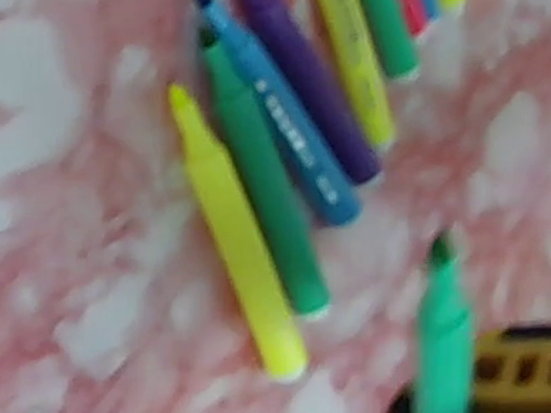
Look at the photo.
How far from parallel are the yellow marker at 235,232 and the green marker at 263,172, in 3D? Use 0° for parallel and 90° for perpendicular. 1 deg
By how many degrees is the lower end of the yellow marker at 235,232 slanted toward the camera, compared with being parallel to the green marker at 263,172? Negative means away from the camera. -1
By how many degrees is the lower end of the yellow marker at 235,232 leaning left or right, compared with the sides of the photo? right by 22 deg
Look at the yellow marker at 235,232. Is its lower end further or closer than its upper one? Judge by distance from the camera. further
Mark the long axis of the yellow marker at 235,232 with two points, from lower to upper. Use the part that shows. 291,380 and 172,84
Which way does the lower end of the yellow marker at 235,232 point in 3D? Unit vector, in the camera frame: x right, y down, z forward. [0.37, 0.85, 0.38]
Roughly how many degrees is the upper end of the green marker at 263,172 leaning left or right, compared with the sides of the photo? left by 21 deg
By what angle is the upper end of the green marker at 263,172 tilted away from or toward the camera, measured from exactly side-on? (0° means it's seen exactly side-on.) toward the camera by 19 deg
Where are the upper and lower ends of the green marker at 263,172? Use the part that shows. 204,28 and 314,317
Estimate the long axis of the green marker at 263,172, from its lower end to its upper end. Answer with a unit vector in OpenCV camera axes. [-0.36, -0.86, -0.36]
